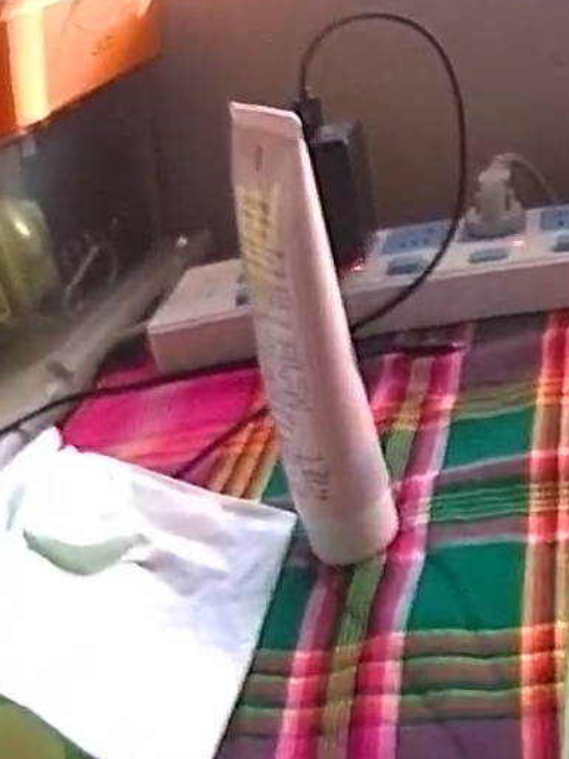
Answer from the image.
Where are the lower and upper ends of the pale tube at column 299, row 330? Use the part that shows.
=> column 360, row 561 and column 263, row 95
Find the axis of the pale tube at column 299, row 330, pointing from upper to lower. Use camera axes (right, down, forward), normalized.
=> x=0.26, y=0.88, z=0.40
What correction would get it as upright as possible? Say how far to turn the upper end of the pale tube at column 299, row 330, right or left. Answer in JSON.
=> {"turn": "left", "degrees": 2}
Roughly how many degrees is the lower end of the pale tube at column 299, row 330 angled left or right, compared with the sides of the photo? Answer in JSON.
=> {"direction": "right", "degrees": 12}
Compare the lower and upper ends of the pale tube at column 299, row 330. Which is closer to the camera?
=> Upper
